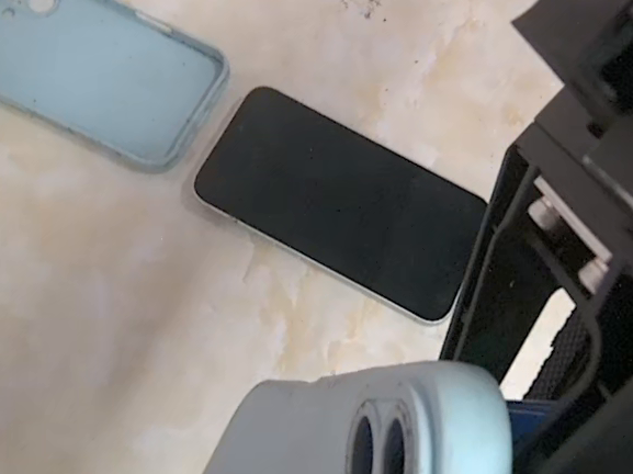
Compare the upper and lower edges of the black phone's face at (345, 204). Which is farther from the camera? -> upper
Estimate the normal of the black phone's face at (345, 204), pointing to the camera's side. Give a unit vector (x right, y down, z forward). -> [-0.04, -0.35, -0.94]
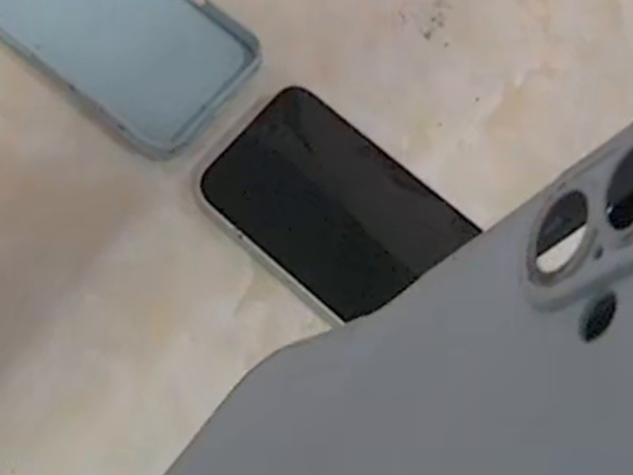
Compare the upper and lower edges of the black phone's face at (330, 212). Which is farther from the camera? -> upper
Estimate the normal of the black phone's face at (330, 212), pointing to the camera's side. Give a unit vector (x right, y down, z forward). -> [0.14, -0.45, -0.88]
